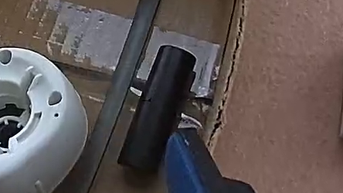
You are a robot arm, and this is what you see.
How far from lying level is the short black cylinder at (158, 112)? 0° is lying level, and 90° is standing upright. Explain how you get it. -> Ends: upper (183, 49); lower (132, 173)
Axis, lower to upper (right, down, forward): x=0.35, y=-0.90, z=0.26
Up: x=-0.02, y=-0.37, z=-0.93
Result: 4°
